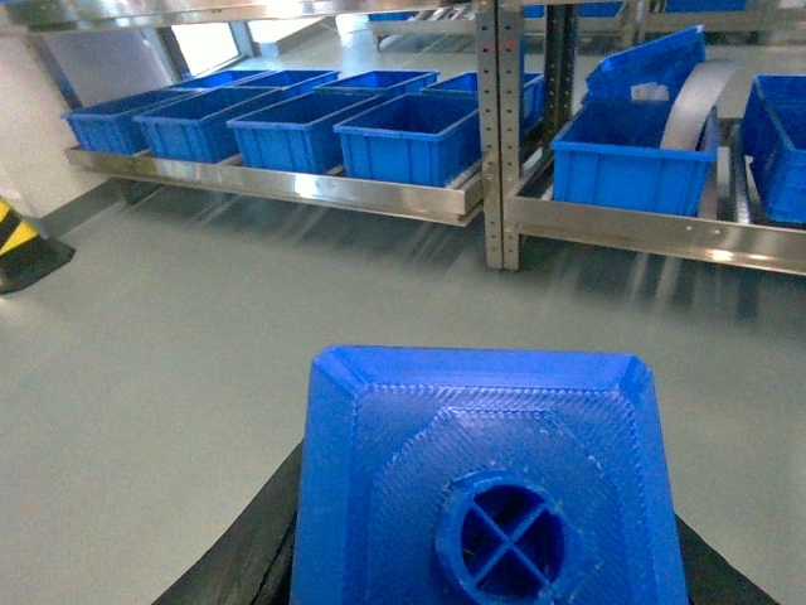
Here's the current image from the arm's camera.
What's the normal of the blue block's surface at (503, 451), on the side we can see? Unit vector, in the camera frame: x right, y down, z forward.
[0.01, -0.27, -0.96]
